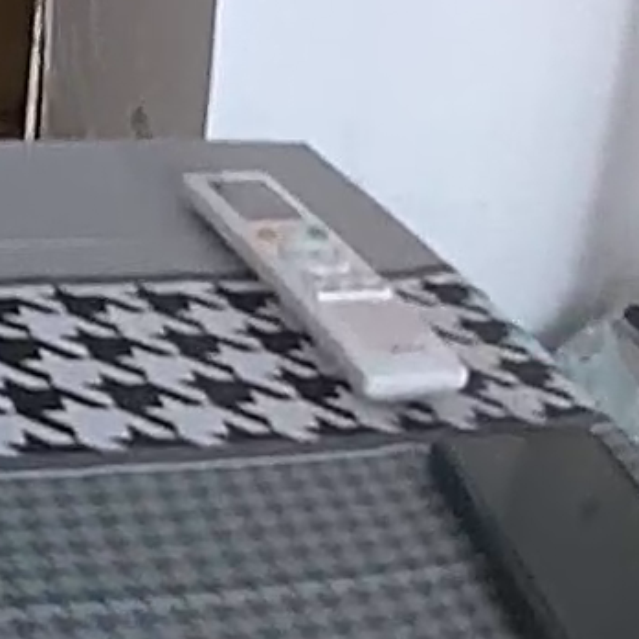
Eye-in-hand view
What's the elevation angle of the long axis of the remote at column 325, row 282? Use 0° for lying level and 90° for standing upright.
1°.
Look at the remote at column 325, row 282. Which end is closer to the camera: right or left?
The right end.
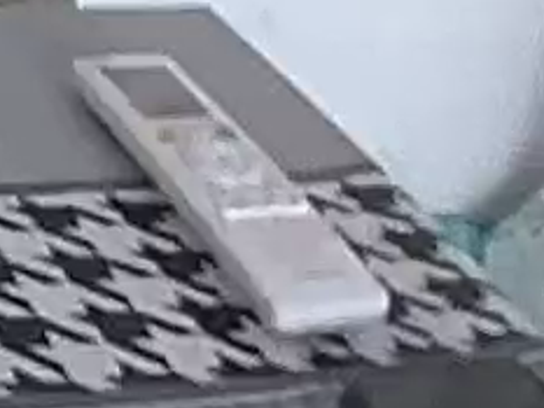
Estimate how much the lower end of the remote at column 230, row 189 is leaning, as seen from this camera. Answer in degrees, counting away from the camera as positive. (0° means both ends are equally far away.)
-50
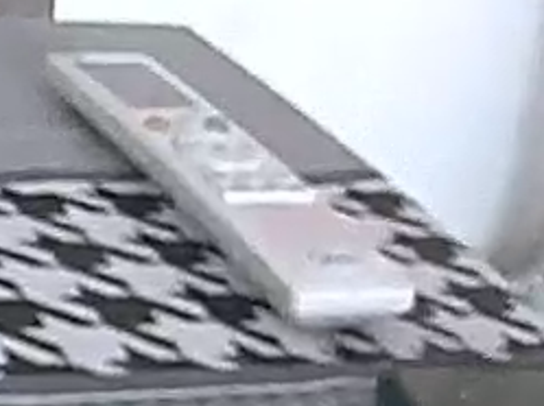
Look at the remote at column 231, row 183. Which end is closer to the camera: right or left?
The right end.
